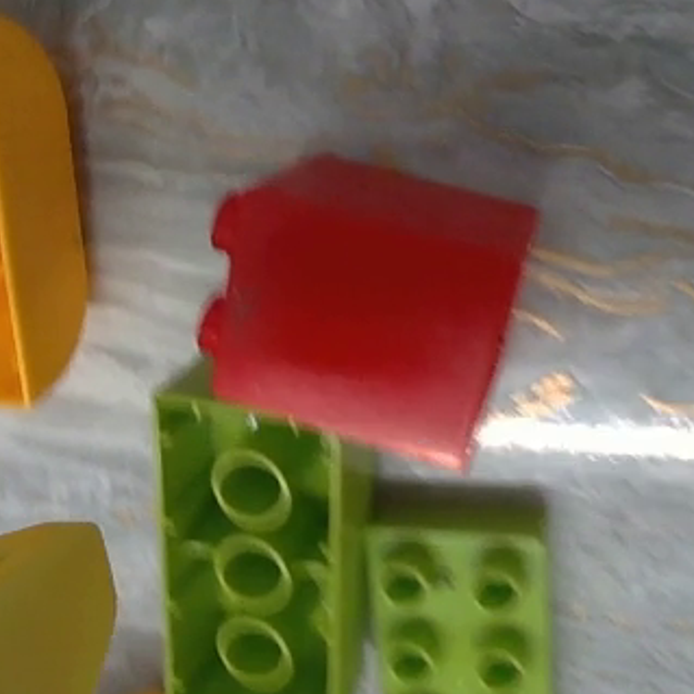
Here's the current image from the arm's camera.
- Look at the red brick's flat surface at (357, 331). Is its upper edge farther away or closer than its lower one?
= closer
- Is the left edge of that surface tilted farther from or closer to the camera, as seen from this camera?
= farther from the camera
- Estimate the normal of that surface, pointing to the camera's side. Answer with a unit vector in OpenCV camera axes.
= x=-0.29, y=0.34, z=-0.90
